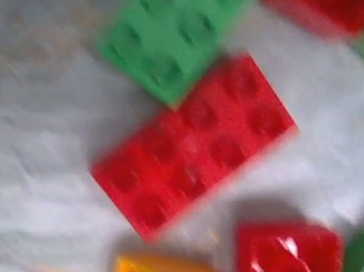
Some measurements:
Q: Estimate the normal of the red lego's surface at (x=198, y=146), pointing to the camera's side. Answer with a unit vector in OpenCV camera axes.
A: [0.21, 0.12, -0.97]
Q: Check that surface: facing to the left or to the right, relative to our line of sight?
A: to the right
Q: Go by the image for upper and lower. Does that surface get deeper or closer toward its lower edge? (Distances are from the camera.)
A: deeper
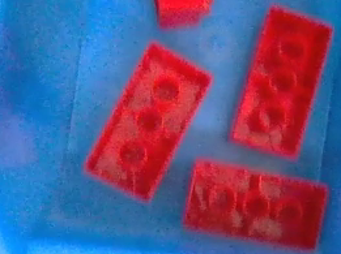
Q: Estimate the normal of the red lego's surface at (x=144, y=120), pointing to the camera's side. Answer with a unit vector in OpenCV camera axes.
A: [-0.06, -0.11, -0.99]
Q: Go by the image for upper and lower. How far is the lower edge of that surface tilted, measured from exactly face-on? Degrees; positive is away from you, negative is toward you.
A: -7
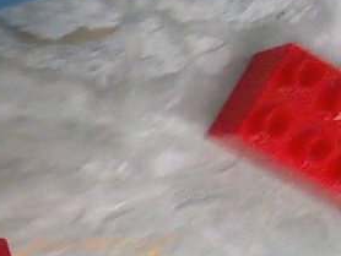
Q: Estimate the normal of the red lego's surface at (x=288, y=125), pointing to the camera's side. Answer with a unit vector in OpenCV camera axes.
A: [0.38, -0.01, -0.93]
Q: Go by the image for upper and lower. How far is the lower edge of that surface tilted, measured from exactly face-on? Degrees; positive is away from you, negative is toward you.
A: 0
